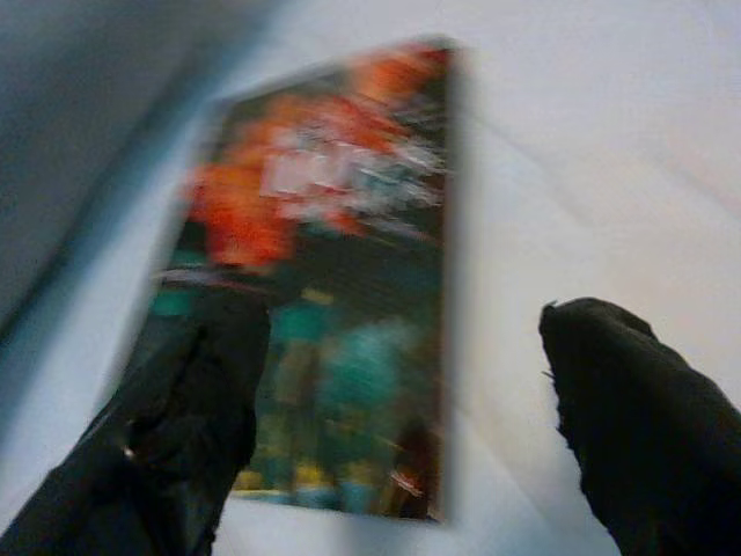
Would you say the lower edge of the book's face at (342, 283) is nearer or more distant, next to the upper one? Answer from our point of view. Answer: nearer
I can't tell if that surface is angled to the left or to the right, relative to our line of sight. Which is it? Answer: left
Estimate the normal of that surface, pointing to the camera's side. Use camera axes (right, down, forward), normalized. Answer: (-0.36, -0.46, -0.81)
